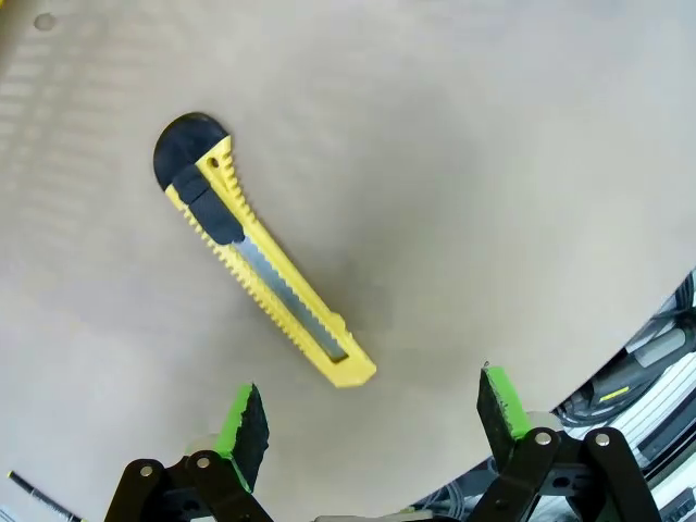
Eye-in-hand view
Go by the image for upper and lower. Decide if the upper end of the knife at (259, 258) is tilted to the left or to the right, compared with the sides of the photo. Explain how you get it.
Ends: upper (164, 126); lower (360, 386)
Result: to the left
